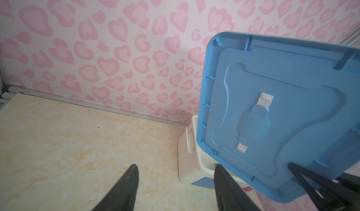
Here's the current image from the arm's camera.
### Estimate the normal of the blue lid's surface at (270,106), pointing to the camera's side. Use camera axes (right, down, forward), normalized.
(-0.61, 0.48, -0.63)

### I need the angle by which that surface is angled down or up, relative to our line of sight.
30° down

